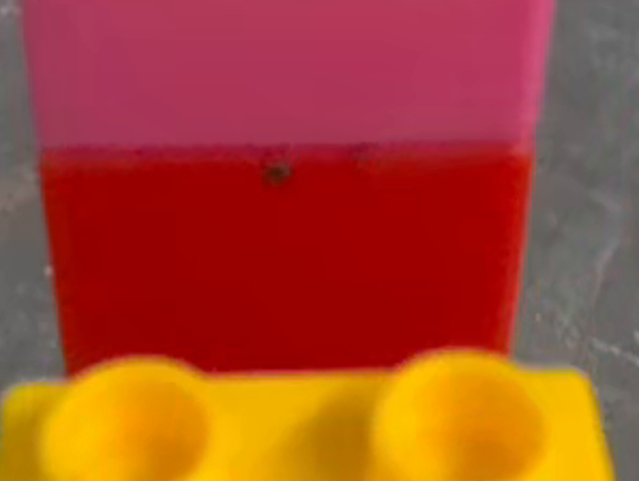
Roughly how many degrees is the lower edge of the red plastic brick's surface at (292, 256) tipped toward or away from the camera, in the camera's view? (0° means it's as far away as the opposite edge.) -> 39° away.
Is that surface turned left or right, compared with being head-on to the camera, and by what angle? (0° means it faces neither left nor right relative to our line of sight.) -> 6° left.
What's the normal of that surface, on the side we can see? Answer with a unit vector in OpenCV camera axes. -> x=-0.07, y=0.62, z=-0.78
